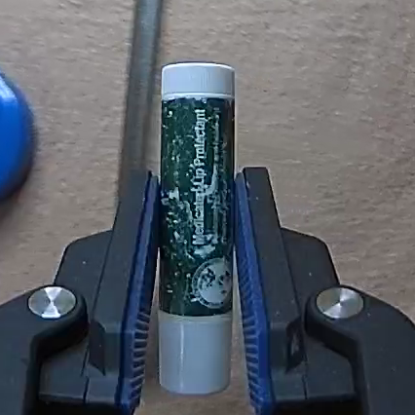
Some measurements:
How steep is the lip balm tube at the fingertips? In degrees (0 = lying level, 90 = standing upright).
11 deg.
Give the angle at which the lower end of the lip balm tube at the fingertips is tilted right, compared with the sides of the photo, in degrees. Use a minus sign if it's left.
-1
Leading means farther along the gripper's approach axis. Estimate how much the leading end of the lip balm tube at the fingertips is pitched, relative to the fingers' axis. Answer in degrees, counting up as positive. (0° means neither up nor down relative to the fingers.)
65
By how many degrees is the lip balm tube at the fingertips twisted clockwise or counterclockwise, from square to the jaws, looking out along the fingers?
1 deg clockwise.
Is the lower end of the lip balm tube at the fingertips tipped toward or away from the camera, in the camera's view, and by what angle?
10 deg away from the camera.
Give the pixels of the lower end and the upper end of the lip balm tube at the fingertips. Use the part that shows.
(194, 395) and (199, 62)
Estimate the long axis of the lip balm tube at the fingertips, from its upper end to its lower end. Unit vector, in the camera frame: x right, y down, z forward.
[-0.02, 0.99, 0.12]
